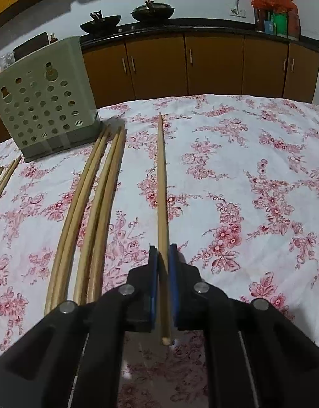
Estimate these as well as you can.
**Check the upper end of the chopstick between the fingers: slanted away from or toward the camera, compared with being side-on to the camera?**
away from the camera

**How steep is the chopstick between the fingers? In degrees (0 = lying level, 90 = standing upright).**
1 degree

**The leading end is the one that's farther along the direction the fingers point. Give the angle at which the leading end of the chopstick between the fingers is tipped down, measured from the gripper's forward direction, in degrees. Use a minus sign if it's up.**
-37

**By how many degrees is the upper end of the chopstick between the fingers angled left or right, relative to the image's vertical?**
left by 1 degree

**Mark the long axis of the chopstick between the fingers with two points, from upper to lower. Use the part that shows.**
(160, 113) and (165, 345)

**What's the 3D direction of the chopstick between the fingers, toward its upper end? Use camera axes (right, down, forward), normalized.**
(-0.01, -0.79, 0.62)

